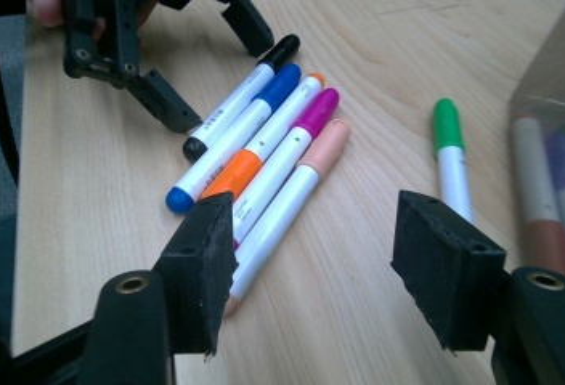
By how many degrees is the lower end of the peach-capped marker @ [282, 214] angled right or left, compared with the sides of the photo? 33 deg left
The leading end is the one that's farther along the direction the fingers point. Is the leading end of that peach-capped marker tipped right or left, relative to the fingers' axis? right
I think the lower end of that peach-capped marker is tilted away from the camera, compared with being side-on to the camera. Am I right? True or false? false
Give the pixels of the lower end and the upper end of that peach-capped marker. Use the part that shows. [218, 310] and [343, 121]
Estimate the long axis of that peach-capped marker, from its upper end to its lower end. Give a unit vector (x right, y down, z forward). x=-0.49, y=0.72, z=-0.49
